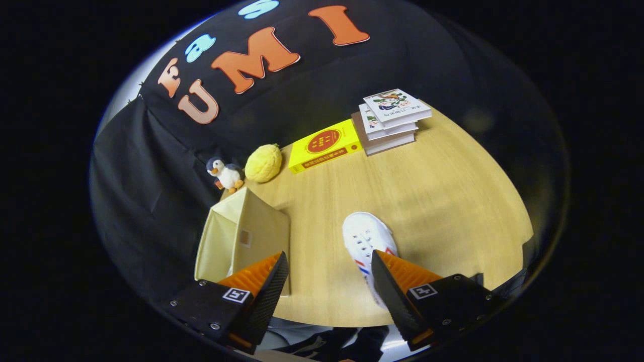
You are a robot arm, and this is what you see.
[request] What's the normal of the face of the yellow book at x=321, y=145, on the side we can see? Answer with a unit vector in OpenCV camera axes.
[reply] [-0.47, -0.58, -0.67]
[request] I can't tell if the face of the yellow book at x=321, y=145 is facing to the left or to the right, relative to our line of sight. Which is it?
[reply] Left
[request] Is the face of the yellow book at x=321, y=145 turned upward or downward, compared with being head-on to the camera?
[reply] Up
